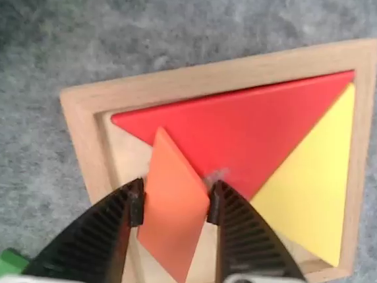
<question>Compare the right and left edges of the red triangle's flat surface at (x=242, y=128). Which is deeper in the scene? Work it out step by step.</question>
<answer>Normal (right, down, forward): x=0.23, y=0.36, z=-0.90
Result: The right edge</answer>
